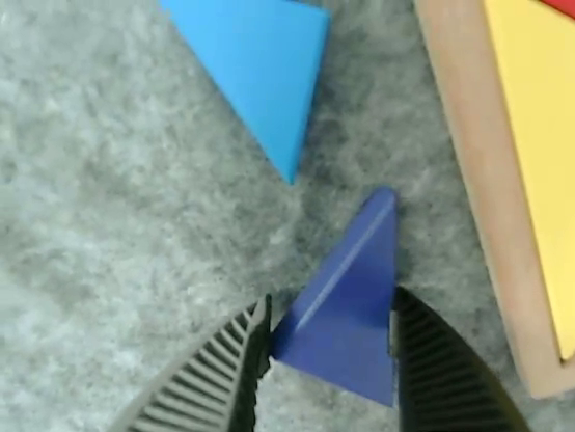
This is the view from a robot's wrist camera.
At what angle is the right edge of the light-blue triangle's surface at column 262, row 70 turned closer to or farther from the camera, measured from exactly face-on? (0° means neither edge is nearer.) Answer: 9° closer
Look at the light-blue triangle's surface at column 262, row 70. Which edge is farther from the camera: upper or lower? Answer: lower
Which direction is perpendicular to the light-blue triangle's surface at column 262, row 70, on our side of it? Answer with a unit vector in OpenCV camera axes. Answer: (-0.11, 0.43, -0.90)
